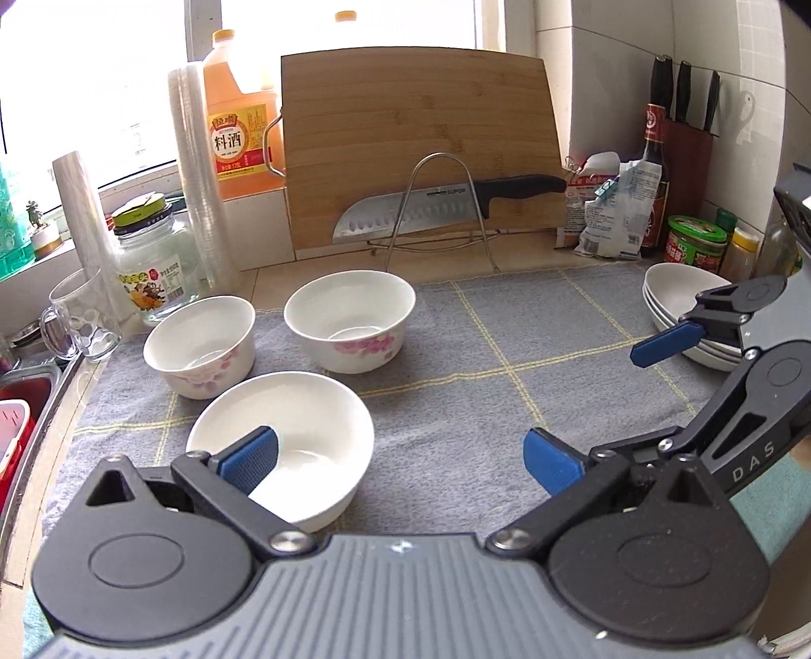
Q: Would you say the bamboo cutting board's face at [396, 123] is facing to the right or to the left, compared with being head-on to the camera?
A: right
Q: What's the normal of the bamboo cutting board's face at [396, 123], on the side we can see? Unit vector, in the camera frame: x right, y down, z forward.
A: (0.18, 0.21, -0.96)
